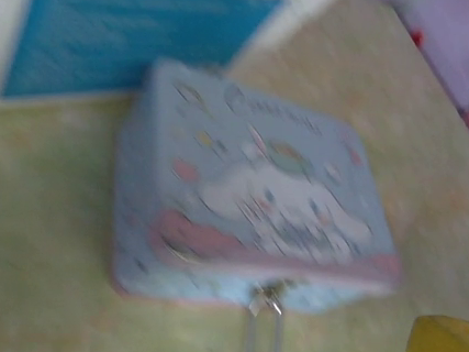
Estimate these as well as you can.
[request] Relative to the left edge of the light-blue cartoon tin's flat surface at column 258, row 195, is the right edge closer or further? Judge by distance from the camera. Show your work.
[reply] Normal (right, down, forward): x=0.56, y=-0.47, z=-0.68
Result: further
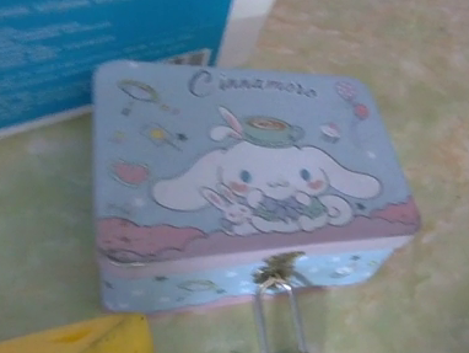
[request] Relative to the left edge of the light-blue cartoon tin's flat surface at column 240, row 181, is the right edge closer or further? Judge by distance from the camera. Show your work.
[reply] Normal (right, down, forward): x=0.19, y=-0.56, z=-0.81
Result: further
